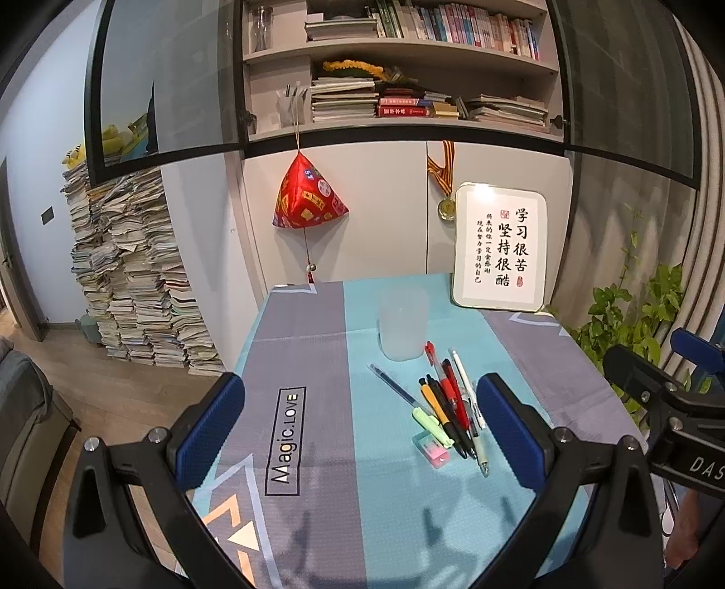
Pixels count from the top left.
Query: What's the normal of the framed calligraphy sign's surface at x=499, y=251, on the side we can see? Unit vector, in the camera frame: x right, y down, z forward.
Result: [-0.27, 0.09, -0.96]
